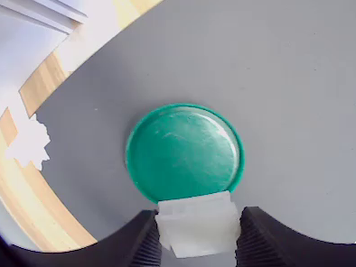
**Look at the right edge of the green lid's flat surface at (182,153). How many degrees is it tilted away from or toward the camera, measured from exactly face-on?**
Toward the camera by 3°

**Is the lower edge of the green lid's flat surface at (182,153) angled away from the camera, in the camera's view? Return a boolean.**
True

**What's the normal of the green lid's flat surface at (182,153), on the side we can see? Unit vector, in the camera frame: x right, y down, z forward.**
[-0.08, 0.18, -0.98]

